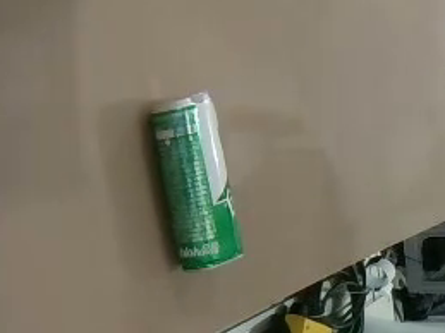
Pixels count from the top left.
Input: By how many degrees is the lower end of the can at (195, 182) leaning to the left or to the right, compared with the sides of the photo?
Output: 11 degrees to the right
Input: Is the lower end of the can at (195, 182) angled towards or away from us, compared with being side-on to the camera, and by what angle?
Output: 7 degrees away from us
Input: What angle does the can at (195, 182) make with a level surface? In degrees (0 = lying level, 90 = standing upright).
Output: 2 degrees
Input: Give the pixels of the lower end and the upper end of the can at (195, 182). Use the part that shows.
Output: (213, 267) and (179, 97)
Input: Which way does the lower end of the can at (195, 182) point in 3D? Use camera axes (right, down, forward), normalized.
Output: x=0.20, y=0.97, z=0.10
